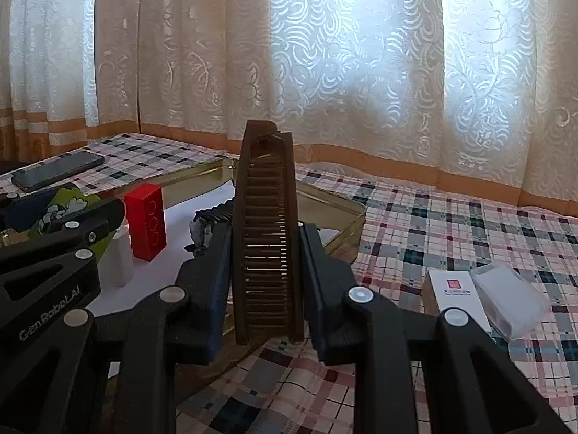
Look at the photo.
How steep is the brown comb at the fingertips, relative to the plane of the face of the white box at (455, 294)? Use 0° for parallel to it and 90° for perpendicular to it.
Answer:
35 degrees
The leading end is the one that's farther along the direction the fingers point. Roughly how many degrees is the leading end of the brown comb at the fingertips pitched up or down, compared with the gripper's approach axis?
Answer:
up by 37 degrees
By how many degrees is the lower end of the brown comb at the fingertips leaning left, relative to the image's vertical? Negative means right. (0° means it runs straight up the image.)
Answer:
-1
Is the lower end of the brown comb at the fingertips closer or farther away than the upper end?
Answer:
closer
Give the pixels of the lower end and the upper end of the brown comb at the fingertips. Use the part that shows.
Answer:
(268, 343) and (263, 120)
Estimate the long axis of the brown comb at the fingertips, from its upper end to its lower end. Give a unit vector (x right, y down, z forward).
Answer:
x=0.06, y=0.90, z=-0.43
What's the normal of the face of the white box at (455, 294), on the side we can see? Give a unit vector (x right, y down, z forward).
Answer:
x=0.07, y=-0.87, z=-0.49
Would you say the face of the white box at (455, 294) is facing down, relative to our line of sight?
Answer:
no
